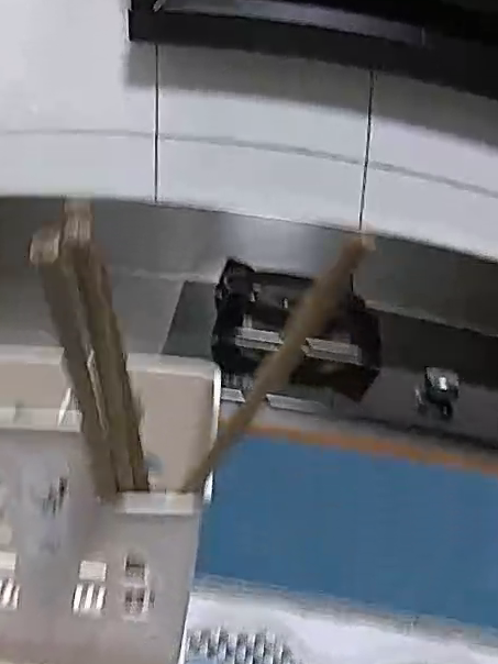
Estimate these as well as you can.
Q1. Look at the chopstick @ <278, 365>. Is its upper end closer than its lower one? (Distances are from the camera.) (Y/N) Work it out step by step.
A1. Ends: upper <366, 234>; lower <186, 494>
Axis, lower to upper (right, down, forward): [0.46, -0.73, -0.51]
Result: Y

